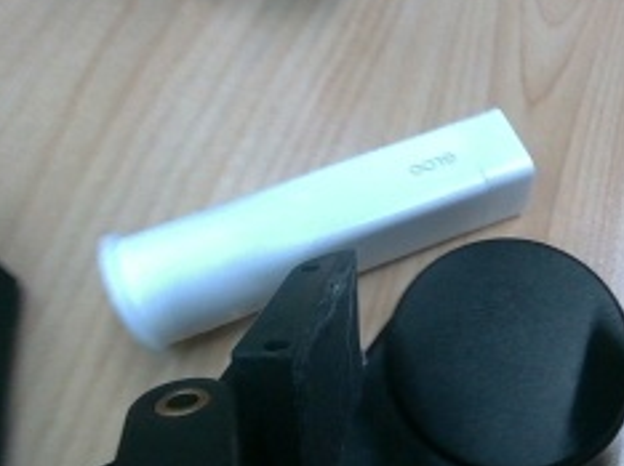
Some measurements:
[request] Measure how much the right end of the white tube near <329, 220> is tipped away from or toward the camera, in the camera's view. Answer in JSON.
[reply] {"direction": "away", "degrees": 3}
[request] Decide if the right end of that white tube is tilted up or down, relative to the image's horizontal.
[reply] up
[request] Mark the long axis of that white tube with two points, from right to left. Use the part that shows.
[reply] <528, 151> and <108, 298>
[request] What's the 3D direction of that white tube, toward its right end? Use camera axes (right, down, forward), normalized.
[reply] x=0.94, y=-0.34, z=0.02
